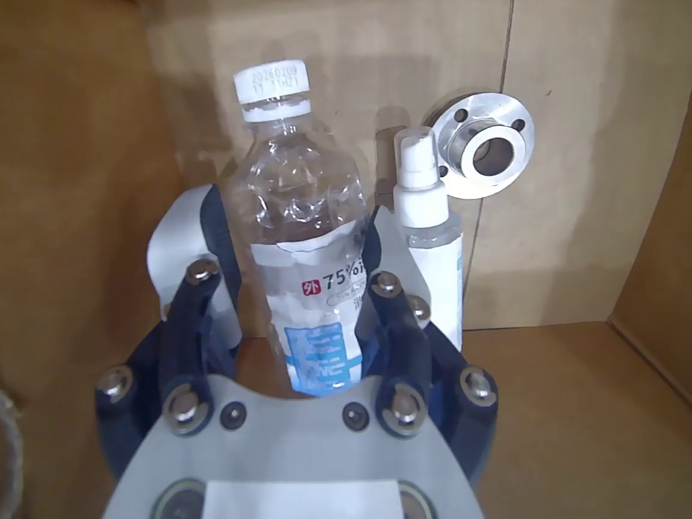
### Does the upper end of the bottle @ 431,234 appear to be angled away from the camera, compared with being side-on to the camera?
no

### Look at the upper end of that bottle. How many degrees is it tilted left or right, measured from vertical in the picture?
13 deg left

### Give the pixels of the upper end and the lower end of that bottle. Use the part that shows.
405,129 and 457,350

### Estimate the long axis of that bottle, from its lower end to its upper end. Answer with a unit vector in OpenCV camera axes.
[-0.28, -0.86, -0.43]

